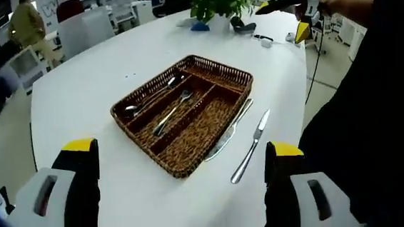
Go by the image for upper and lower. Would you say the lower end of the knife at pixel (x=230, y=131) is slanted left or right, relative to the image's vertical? Left.
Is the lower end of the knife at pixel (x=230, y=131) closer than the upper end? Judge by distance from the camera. Yes.
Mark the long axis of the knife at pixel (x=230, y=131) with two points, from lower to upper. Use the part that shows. (x=207, y=162) and (x=250, y=97)
